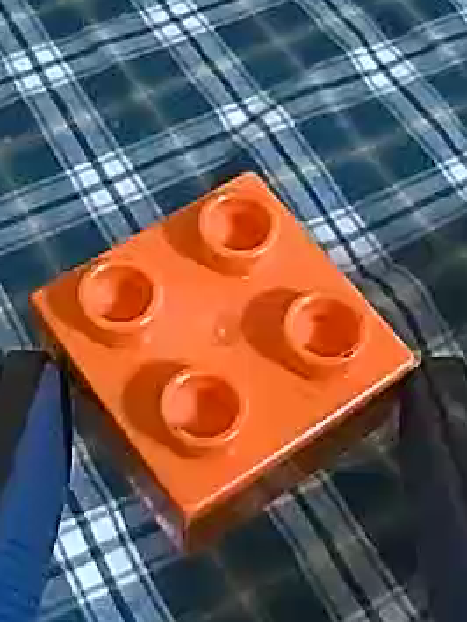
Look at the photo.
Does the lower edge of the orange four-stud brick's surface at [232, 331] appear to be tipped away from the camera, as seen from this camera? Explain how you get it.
Normal (right, down, forward): x=0.03, y=-0.45, z=-0.89
Result: No.
